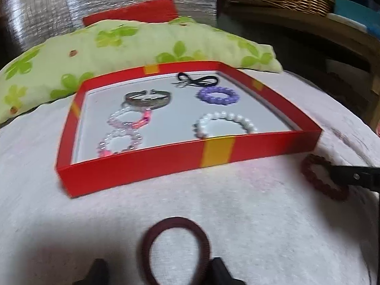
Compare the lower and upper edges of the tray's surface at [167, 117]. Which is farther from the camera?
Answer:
Upper
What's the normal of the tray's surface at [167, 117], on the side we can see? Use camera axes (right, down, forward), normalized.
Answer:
[0.03, -0.81, -0.58]
